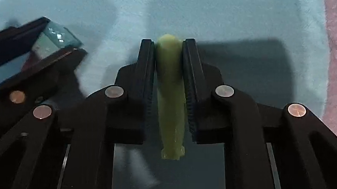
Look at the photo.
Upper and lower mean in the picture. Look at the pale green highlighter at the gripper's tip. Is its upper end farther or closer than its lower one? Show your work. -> Ends: upper (x=166, y=34); lower (x=175, y=159)
Axis, lower to upper (right, down, forward): (-0.06, -0.96, -0.27)
Result: Closer.
